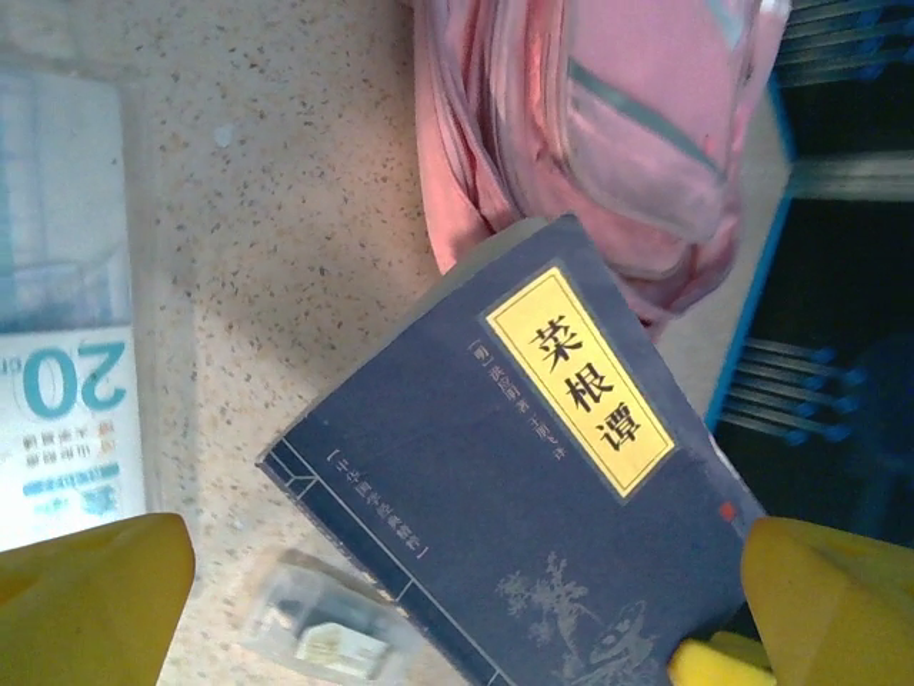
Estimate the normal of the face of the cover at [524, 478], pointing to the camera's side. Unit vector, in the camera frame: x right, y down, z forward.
[0.32, 0.11, -0.94]
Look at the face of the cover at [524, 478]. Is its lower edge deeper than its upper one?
Yes.
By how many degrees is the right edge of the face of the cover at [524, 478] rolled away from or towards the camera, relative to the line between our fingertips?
20 degrees away from the camera.
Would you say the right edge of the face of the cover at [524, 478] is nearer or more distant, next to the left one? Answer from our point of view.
More distant.
